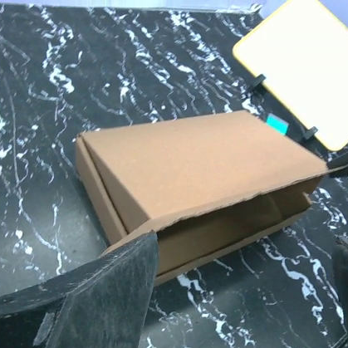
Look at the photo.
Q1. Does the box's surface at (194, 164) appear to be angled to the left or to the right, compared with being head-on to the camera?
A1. Right.

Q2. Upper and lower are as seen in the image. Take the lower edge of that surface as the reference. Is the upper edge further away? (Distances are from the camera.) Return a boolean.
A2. True

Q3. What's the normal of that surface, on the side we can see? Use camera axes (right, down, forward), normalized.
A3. (0.11, -0.83, -0.54)

